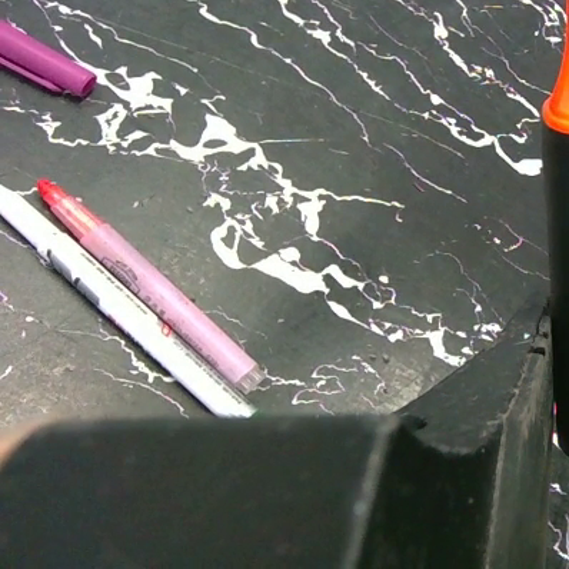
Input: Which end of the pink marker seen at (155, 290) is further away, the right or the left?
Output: the left end
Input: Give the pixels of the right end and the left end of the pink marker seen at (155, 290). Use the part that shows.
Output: (257, 383) and (36, 182)
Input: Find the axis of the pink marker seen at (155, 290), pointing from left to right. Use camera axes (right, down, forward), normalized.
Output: (0.69, 0.72, -0.11)
